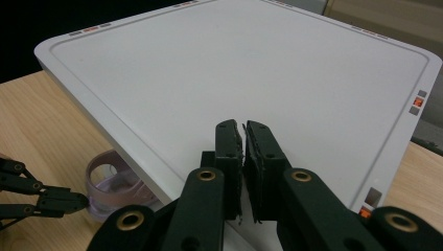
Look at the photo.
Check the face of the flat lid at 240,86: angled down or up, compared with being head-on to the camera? up
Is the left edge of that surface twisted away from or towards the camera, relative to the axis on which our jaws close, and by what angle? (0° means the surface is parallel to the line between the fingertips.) towards by 3 deg
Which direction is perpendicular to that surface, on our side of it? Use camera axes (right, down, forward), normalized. [0.07, -0.68, -0.73]
